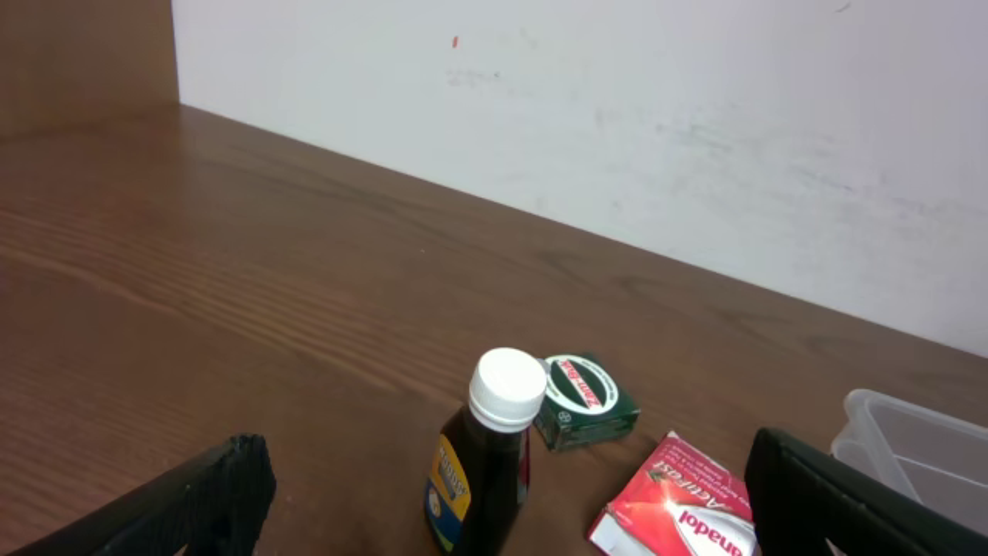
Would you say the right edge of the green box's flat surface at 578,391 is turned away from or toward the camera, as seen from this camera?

away from the camera

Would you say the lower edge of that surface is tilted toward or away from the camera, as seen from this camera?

toward the camera

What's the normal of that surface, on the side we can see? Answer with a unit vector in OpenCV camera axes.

[0.23, -0.82, -0.53]

